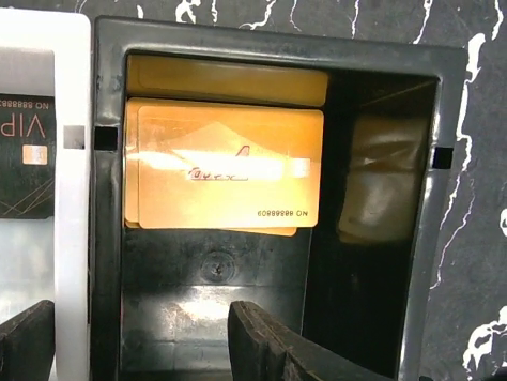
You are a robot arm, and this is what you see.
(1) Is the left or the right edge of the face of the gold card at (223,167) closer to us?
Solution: Left.
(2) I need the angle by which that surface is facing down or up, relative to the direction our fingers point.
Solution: Up by 40°.
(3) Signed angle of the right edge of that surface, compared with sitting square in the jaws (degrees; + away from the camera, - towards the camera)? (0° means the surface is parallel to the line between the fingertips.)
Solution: 5
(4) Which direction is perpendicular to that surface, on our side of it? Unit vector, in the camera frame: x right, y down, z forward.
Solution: (0.32, 0.01, -0.95)
